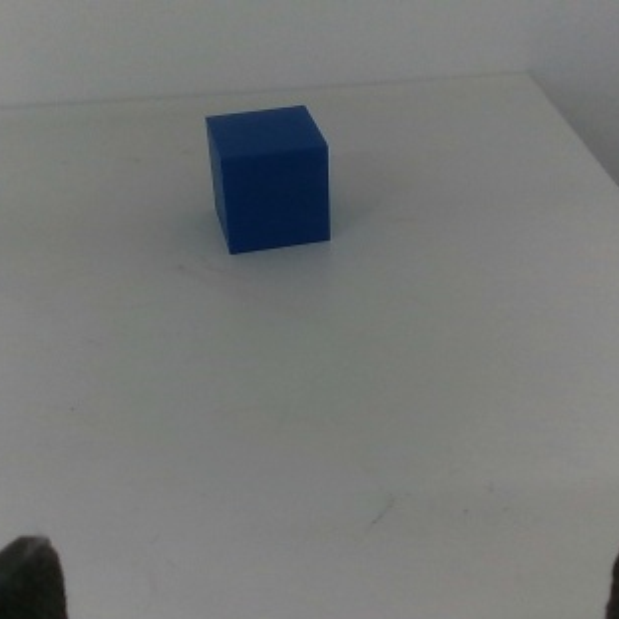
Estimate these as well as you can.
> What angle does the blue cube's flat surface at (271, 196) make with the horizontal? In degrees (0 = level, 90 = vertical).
86°
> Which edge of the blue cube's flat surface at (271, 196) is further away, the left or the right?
The right edge
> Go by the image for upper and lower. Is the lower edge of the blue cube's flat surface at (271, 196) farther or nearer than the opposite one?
Farther
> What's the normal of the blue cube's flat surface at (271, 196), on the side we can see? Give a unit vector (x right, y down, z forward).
[0.22, 0.59, -0.78]
